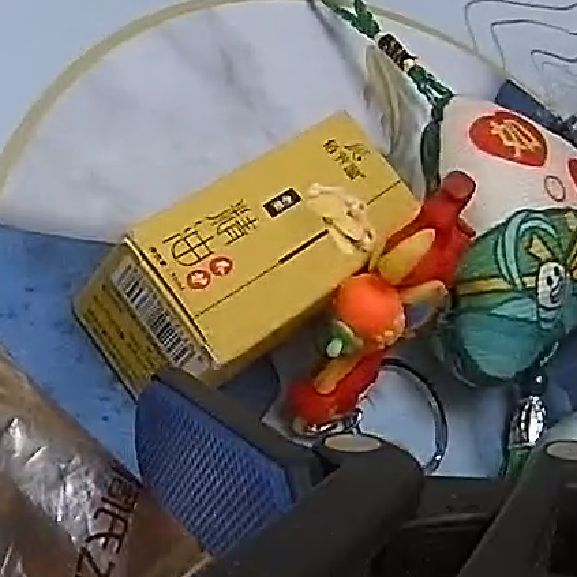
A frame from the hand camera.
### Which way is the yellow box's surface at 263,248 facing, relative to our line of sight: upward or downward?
Upward.

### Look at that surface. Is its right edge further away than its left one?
Yes.

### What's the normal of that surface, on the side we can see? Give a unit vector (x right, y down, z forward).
[0.48, -0.46, -0.75]

